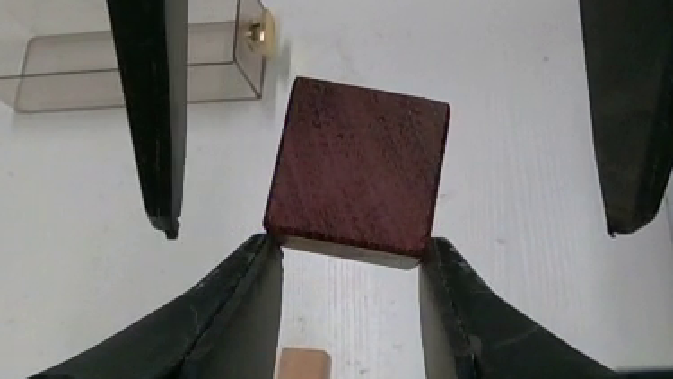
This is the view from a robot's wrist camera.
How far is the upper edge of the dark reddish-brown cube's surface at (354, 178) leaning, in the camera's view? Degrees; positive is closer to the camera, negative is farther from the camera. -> -11
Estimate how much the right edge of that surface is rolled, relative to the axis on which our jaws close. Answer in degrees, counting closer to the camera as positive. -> 0
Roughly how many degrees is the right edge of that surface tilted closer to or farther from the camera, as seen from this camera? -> Closer by 2 degrees
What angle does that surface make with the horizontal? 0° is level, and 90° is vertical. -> 12 degrees
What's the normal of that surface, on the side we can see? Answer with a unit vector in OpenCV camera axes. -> (-0.06, -0.18, -0.98)
